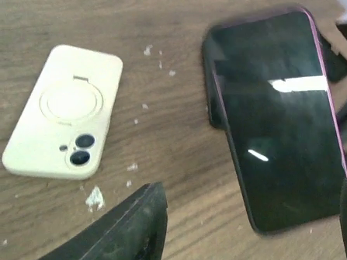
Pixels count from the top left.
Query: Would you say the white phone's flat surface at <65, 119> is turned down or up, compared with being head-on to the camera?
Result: Up
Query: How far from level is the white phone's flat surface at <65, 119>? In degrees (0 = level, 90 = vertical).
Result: 0 deg
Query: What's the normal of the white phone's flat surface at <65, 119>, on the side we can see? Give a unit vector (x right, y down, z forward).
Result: (0.20, -0.48, -0.85)
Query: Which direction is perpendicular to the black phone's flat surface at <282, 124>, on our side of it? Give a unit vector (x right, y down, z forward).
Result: (-0.16, 0.22, -0.96)
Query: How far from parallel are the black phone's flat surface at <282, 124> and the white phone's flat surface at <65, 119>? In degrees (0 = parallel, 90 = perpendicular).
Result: 47 deg
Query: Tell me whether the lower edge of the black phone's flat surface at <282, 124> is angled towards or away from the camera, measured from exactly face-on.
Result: Away
